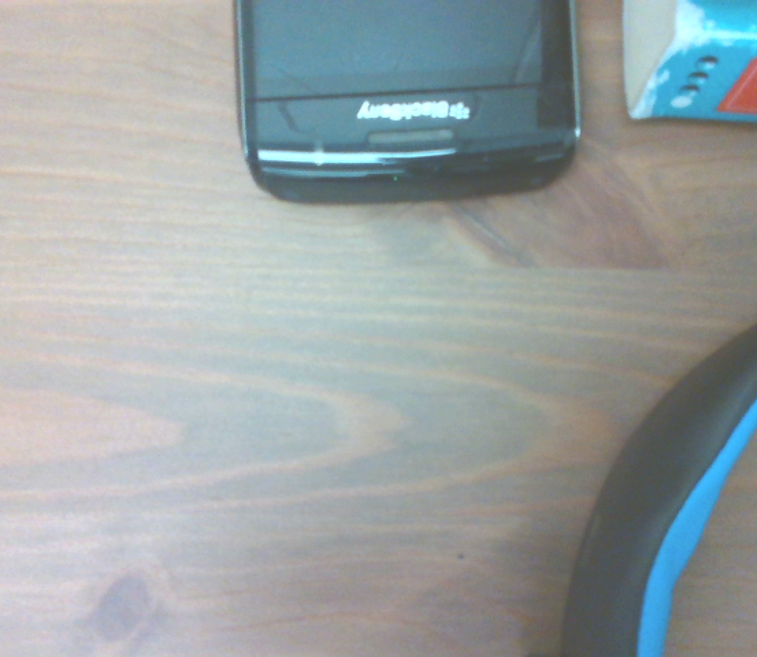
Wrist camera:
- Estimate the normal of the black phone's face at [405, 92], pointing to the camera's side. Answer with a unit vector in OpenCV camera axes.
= x=-0.02, y=-0.04, z=-1.00
